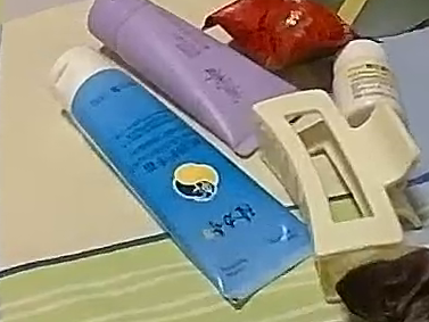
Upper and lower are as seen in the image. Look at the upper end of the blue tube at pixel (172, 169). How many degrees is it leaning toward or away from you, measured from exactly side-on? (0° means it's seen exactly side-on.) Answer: away by 29°
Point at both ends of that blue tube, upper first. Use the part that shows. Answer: (62, 57) and (284, 281)
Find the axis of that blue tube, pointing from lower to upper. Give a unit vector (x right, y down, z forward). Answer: [-0.64, -0.62, 0.45]
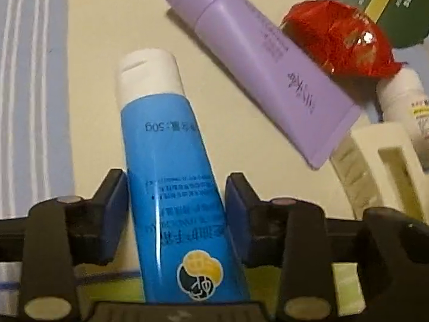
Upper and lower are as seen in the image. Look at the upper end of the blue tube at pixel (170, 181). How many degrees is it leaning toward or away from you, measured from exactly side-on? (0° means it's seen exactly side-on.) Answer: away by 29°
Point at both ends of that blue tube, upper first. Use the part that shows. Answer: (142, 49) and (200, 312)
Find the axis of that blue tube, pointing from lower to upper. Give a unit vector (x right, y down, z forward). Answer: [-0.25, -0.86, 0.45]
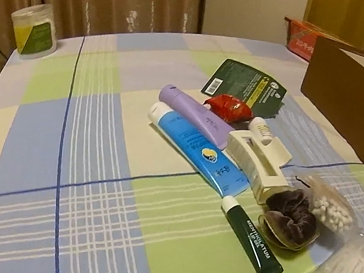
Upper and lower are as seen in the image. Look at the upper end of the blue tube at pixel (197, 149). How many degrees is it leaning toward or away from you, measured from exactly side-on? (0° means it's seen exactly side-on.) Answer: away by 21°
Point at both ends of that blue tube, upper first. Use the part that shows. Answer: (153, 105) and (239, 195)
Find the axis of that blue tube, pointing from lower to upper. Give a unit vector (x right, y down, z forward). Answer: [-0.63, -0.65, 0.41]
